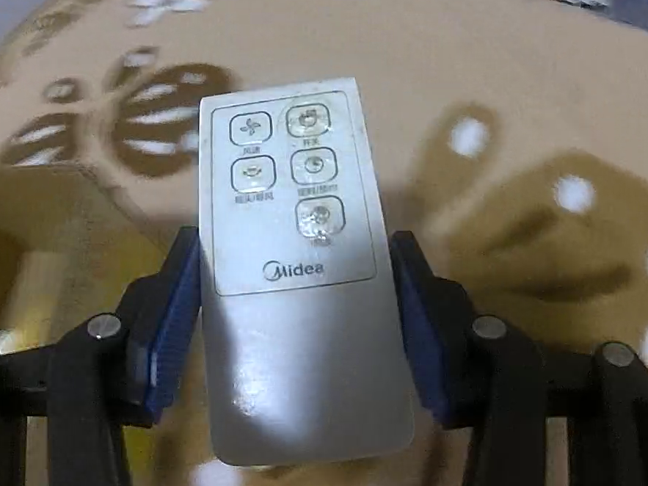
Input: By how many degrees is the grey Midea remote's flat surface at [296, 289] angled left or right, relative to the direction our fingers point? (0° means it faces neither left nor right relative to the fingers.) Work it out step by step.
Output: Normal (right, down, forward): (-0.06, -0.23, -0.97)
Fingers: (-0.06, -0.50, 0.87)
Result: left by 10°
